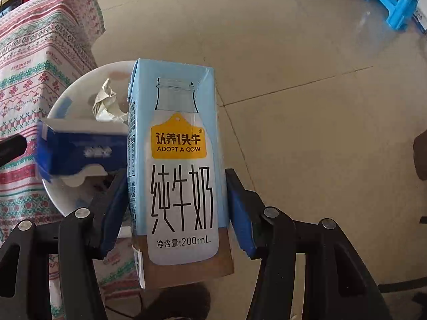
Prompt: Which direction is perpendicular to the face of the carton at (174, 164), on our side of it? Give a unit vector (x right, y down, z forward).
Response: [0.39, -0.07, -0.92]

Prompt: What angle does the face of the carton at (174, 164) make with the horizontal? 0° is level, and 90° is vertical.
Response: 19 degrees

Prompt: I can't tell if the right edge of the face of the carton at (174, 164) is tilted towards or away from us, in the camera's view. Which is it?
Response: away from us

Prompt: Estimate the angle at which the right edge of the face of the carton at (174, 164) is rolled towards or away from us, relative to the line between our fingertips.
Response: away from us by 13 degrees

